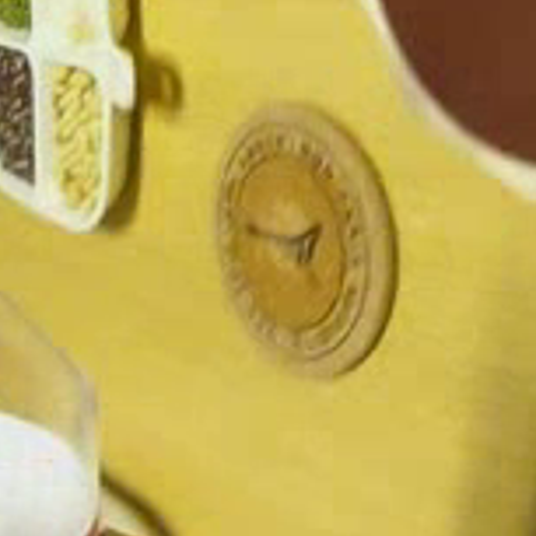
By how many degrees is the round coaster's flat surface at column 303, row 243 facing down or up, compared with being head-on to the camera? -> 5 degrees down
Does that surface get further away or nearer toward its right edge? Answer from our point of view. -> nearer
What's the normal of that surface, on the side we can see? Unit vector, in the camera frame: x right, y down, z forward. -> [-0.80, 0.06, -0.59]
